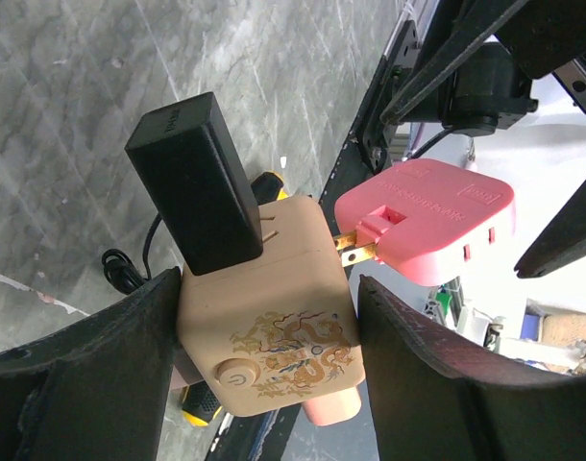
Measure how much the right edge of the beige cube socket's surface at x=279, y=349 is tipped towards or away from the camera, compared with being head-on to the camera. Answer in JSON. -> {"direction": "away", "degrees": 5}
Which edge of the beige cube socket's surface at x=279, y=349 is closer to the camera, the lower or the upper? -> Upper.
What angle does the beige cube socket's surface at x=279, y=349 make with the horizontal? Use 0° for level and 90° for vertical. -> 52 degrees.
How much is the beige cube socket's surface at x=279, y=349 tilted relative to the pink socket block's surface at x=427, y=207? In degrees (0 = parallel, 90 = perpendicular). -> 84 degrees.
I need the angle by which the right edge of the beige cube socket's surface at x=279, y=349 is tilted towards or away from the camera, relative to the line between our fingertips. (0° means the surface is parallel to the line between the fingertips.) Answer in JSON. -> {"direction": "away", "degrees": 5}
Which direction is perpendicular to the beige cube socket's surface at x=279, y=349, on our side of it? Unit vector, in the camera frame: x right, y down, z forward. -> (0.08, 0.46, -0.89)
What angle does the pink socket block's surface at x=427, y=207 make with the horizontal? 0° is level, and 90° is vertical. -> 86 degrees.
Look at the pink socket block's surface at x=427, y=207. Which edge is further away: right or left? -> Left.
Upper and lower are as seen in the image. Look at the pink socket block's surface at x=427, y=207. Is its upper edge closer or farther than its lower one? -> Farther.
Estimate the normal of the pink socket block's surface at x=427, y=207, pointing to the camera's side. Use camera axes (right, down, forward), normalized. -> (-0.31, -0.78, -0.55)
